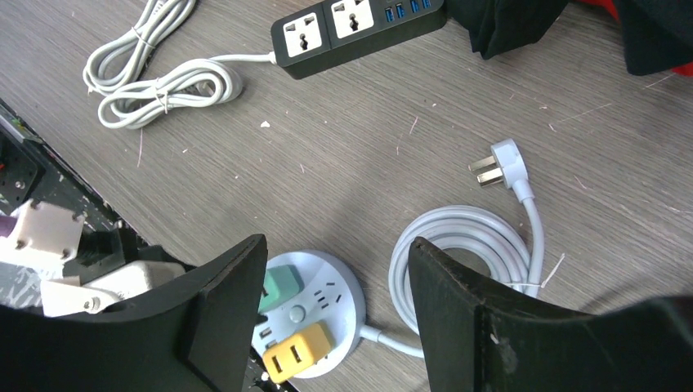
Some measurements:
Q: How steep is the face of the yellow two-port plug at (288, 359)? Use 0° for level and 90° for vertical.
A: 4°
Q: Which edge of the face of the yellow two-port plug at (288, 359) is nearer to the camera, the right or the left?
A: right
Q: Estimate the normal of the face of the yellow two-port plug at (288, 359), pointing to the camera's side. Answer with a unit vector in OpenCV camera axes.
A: x=-0.25, y=-0.09, z=-0.96
